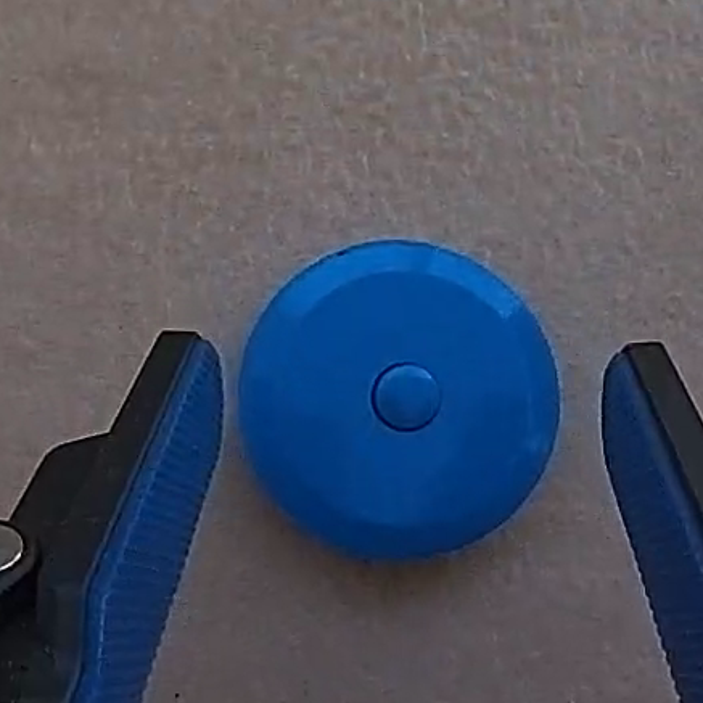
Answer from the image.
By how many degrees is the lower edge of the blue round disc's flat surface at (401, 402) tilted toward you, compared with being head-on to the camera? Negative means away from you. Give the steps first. Normal (right, down, forward): (0.13, -0.12, -0.98)
Result: 4
